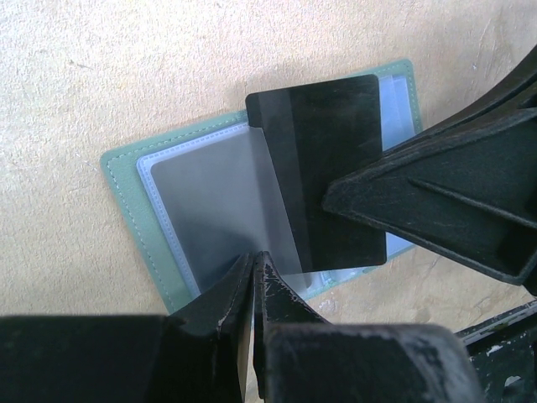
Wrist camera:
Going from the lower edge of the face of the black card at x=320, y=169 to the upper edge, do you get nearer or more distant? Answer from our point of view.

Nearer

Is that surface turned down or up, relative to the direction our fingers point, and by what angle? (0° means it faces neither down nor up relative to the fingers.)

Up by 30°

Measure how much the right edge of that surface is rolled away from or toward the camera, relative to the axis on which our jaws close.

Toward by 5°

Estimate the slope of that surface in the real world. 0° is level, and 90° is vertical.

27°

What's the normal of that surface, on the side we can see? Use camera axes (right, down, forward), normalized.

x=-0.09, y=0.29, z=-0.95

